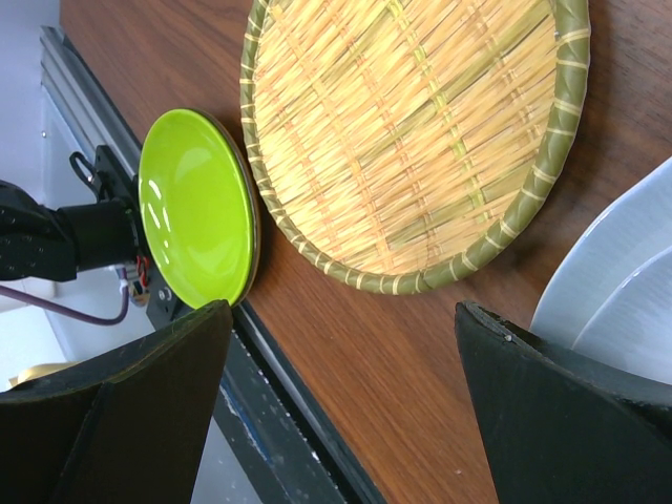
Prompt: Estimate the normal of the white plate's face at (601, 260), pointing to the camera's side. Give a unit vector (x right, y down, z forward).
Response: [-0.72, 0.18, -0.67]

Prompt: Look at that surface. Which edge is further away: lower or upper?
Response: Lower

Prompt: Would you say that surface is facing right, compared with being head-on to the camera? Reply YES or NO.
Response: NO

